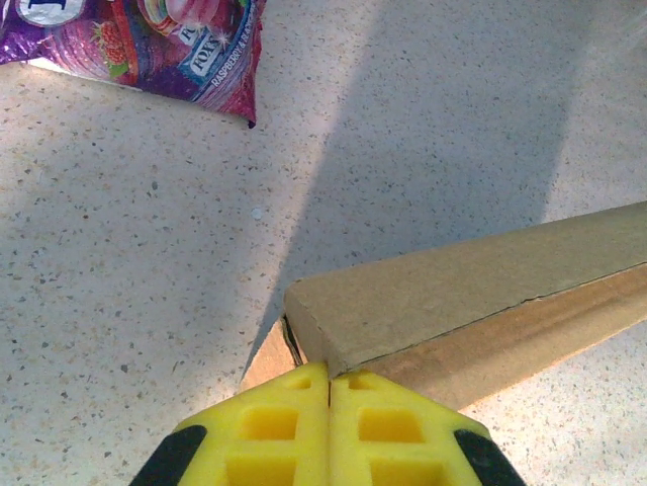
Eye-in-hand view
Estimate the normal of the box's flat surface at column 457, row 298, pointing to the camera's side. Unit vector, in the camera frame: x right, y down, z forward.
[0.04, -0.93, -0.37]
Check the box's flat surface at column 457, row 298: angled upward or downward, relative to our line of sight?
up
